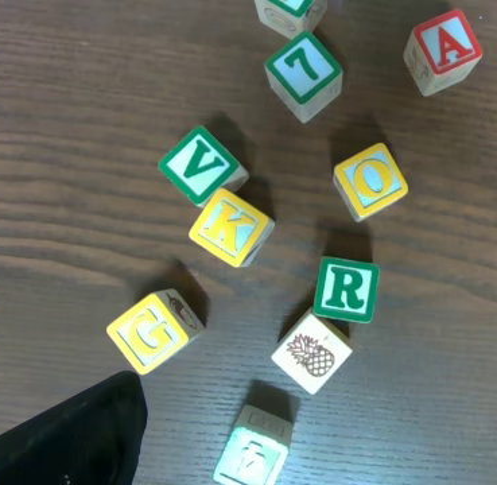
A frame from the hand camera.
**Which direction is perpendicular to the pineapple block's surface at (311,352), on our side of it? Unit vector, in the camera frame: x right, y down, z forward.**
(-0.17, -0.02, -0.99)

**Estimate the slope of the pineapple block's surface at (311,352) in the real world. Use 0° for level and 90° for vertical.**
1 deg

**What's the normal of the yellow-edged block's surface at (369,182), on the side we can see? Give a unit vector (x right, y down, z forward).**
(-0.16, -0.03, -0.99)

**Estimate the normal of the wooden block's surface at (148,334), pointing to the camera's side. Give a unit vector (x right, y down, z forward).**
(-0.16, -0.04, -0.99)

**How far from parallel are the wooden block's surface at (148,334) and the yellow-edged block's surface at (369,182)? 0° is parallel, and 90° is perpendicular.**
0 deg

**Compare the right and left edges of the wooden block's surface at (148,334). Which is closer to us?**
right

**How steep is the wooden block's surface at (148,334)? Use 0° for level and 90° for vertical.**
0 deg

